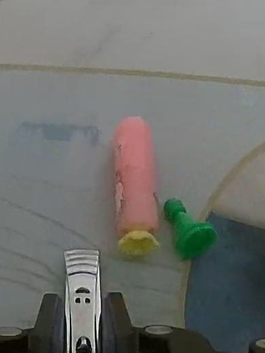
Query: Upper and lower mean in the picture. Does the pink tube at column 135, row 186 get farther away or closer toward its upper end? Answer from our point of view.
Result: farther away
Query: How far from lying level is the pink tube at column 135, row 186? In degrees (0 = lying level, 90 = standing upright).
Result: 0 degrees
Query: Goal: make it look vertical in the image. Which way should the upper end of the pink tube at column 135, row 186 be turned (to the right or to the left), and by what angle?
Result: turn it 3 degrees right
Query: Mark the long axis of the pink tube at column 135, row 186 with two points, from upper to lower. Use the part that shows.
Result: column 131, row 117 and column 138, row 255
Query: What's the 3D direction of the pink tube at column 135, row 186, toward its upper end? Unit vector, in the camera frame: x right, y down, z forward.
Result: [-0.04, -0.80, 0.59]
